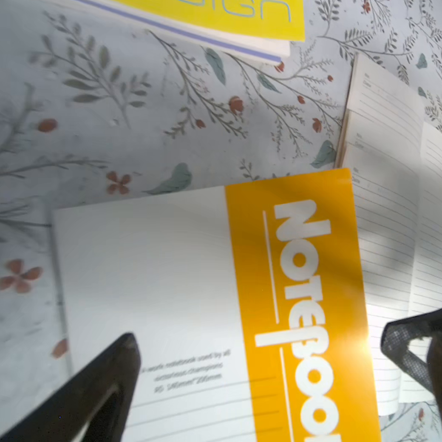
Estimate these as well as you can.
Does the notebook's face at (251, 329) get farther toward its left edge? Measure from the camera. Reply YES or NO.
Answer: YES
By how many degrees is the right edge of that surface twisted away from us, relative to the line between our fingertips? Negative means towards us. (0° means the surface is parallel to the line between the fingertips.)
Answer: -6
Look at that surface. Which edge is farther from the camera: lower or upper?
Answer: lower
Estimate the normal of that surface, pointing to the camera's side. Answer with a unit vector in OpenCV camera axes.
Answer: [-0.31, 0.16, -0.94]
